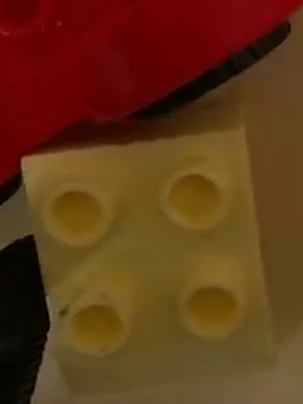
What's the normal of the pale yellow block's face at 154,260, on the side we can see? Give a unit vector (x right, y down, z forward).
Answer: [-0.14, 0.32, -0.94]
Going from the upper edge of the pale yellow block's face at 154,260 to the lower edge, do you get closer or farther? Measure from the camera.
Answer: Farther.
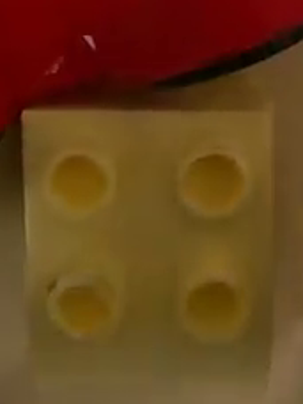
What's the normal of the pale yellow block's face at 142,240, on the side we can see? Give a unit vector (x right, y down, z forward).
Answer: [0.00, 0.34, -0.94]
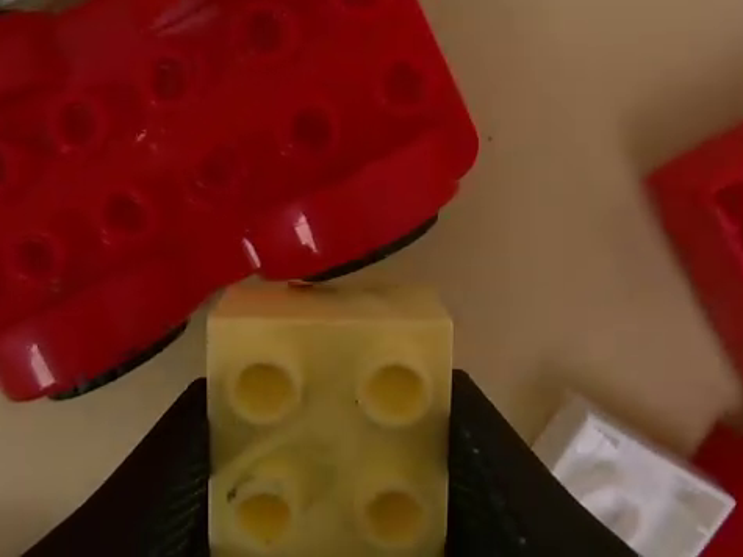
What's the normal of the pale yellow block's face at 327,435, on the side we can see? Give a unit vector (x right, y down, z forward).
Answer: [0.10, 0.10, -0.99]
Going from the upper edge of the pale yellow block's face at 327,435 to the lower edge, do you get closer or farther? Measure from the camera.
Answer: Farther.
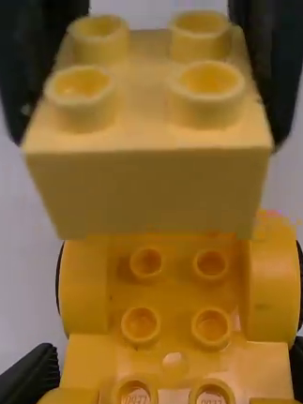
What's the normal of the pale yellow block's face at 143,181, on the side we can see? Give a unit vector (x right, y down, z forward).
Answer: [-0.03, 0.70, -0.71]
